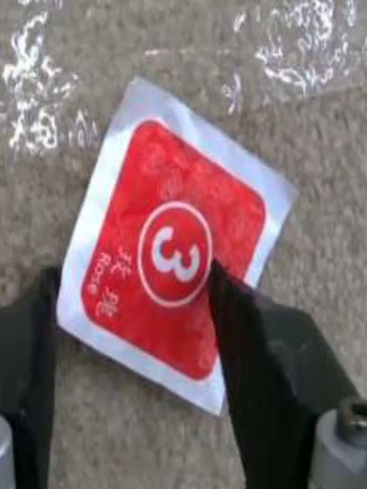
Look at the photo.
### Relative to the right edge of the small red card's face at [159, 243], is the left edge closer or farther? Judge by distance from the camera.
closer

